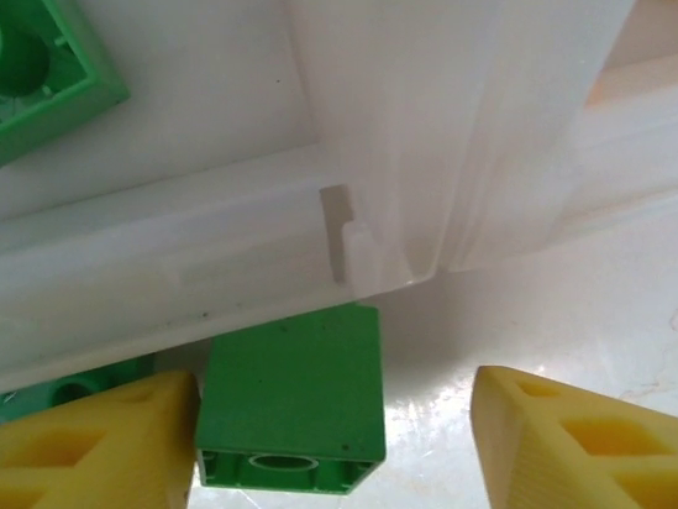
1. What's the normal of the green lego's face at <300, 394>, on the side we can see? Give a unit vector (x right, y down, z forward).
[0.08, -0.45, -0.89]
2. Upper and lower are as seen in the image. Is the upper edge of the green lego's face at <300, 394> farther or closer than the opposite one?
farther
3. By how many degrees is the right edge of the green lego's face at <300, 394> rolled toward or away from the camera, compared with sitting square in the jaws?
4 degrees away from the camera
